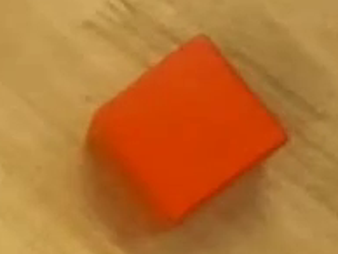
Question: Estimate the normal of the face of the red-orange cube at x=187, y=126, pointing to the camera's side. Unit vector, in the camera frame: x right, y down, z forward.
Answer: x=0.10, y=-0.19, z=-0.98

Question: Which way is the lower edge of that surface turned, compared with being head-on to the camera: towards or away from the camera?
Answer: towards

